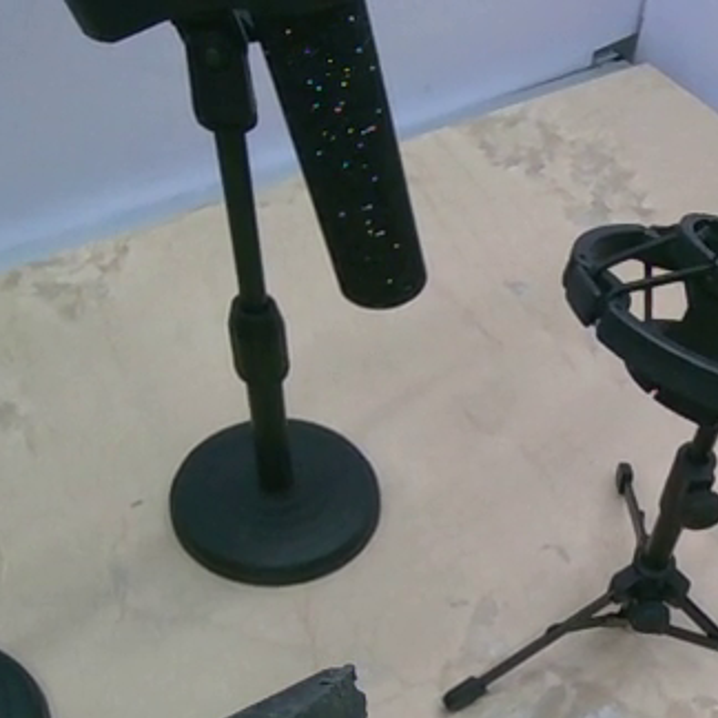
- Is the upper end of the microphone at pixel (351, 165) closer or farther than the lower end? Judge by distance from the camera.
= closer
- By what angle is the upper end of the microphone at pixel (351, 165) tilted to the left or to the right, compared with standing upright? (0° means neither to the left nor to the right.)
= left by 11 deg
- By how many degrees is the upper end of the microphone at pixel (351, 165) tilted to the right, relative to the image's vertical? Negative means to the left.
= -14
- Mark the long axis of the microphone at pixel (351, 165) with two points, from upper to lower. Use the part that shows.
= (310, 5) and (387, 308)
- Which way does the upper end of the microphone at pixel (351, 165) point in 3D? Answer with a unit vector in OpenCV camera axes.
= (-0.19, -0.71, -0.68)
